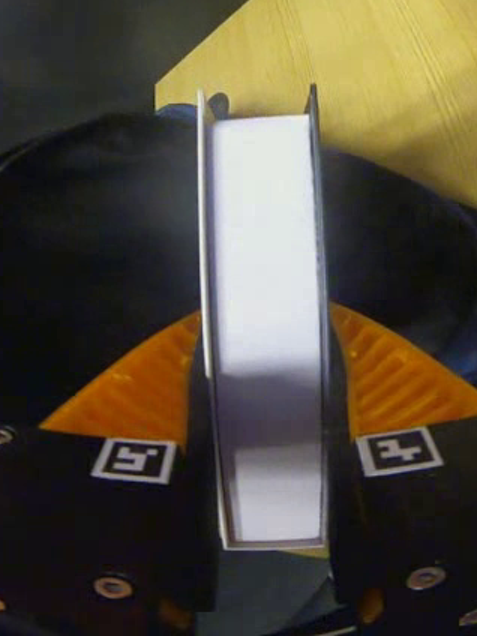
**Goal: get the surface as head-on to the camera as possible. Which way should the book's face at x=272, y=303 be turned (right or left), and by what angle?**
Turn it right by 1°

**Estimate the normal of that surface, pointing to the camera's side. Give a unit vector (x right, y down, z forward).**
[-0.09, 0.12, -0.99]

